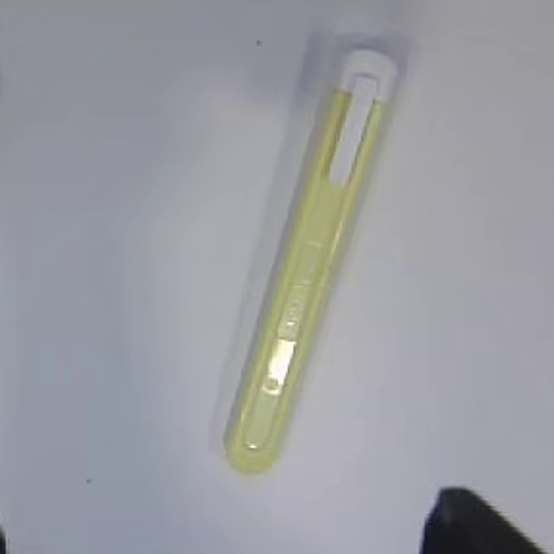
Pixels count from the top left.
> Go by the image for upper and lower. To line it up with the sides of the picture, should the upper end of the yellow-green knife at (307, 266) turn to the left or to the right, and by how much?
turn it 18 degrees to the left
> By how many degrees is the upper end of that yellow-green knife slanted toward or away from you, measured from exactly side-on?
14 degrees toward me
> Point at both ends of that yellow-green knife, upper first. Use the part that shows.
(376, 50) and (242, 472)
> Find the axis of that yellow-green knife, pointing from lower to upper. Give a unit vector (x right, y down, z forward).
x=0.28, y=-0.93, z=-0.24
